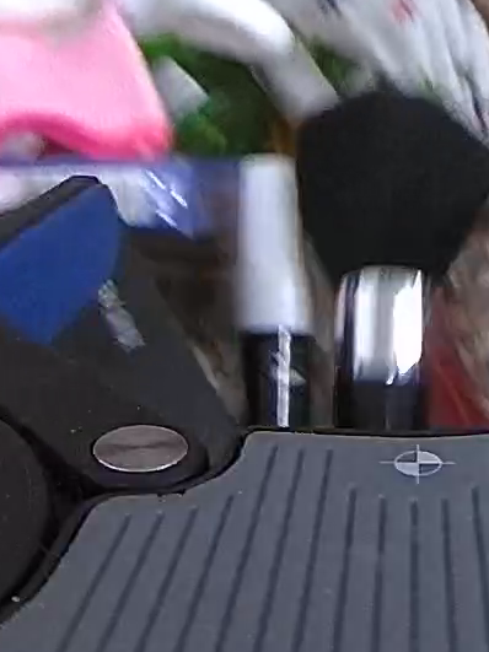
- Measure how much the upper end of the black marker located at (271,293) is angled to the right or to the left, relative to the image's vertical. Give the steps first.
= Ends: upper (266,156); lower (279,429)
Result: Left by 3 deg
